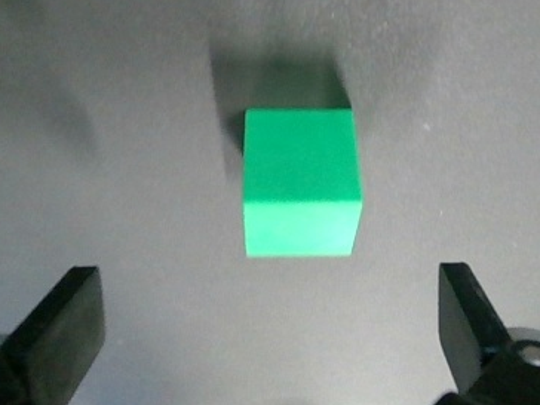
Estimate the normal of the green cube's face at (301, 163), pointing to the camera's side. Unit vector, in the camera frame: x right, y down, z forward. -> (-0.03, -0.56, -0.83)
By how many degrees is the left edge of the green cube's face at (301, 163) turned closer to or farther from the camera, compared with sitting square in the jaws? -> Closer by 2 degrees
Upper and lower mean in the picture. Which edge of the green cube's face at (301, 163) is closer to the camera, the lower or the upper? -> Lower
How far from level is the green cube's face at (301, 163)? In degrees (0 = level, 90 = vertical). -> 86 degrees
